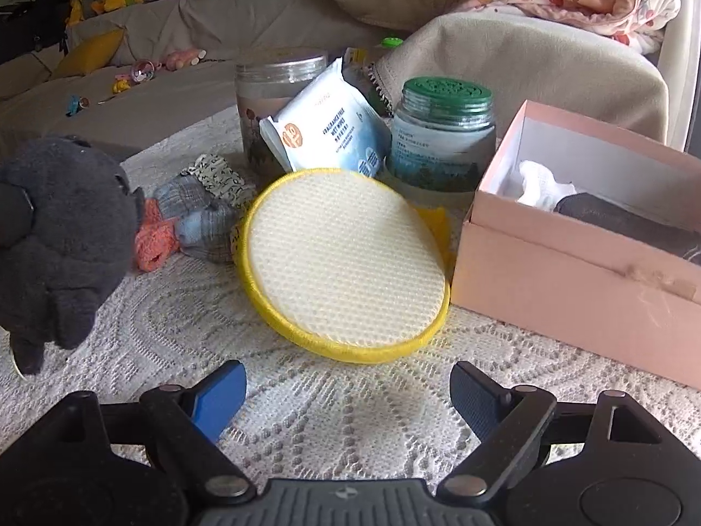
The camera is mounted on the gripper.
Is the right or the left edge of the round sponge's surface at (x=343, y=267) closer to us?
The left edge.

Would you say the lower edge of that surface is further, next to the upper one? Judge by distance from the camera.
No.

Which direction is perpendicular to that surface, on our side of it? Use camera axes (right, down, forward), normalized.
[0.22, -0.54, -0.81]

